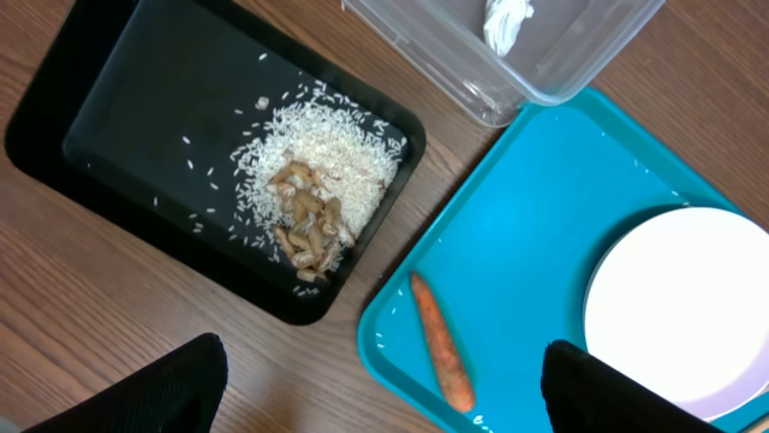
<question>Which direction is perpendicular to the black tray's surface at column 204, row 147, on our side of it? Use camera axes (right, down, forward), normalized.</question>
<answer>x=0.02, y=0.08, z=-1.00</answer>
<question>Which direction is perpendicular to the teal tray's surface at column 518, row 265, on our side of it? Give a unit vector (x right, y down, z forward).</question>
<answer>x=0.03, y=0.08, z=-1.00</answer>
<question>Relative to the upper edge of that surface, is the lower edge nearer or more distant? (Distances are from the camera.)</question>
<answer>More distant</answer>
